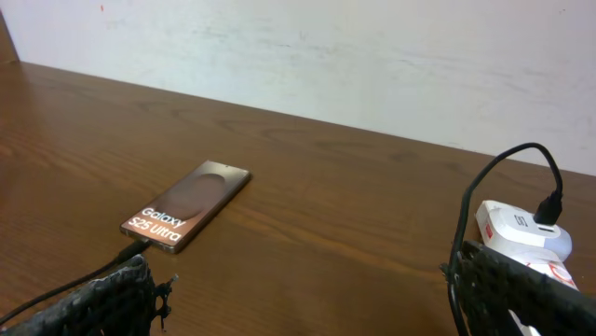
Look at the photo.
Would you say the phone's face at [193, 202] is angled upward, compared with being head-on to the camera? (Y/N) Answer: Y
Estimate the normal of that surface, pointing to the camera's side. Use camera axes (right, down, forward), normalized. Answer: x=0.06, y=-0.85, z=-0.52
